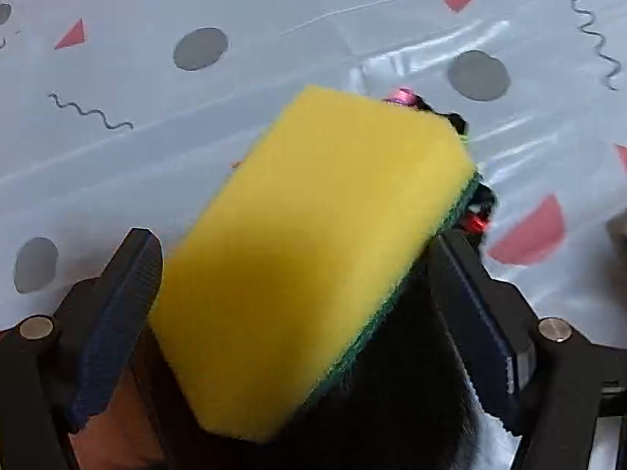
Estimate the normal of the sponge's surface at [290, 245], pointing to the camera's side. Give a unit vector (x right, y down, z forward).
[-0.40, -0.36, -0.84]
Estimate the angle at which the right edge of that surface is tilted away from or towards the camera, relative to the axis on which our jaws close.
26 degrees towards the camera
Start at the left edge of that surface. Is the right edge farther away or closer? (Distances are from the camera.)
Closer
